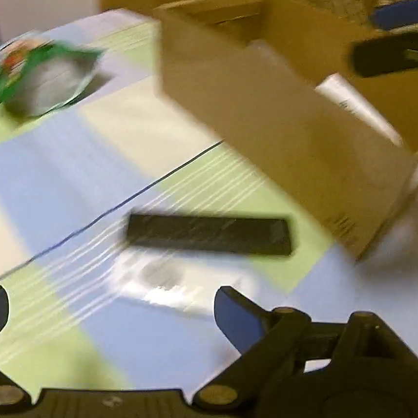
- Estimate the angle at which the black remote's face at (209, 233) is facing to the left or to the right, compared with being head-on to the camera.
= 5 deg right
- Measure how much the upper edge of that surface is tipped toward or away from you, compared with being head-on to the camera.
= 35 deg away
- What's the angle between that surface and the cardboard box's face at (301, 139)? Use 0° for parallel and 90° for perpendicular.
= 89 deg
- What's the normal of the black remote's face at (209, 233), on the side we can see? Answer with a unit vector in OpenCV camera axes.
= (0.07, -0.63, -0.77)
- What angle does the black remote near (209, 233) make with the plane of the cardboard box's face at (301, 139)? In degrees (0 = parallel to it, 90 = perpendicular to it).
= 49 deg
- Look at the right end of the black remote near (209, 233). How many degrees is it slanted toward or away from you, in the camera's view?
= 3 deg away
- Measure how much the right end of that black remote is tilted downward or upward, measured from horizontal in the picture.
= 4 deg down
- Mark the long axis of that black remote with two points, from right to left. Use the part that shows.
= (293, 239) and (126, 227)
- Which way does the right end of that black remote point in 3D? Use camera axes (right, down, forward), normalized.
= (1.00, 0.07, 0.04)
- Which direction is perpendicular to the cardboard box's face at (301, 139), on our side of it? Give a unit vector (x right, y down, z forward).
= (-0.77, 0.44, -0.46)
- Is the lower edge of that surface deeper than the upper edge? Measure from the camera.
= Yes
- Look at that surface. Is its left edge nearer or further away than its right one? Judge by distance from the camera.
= Further away
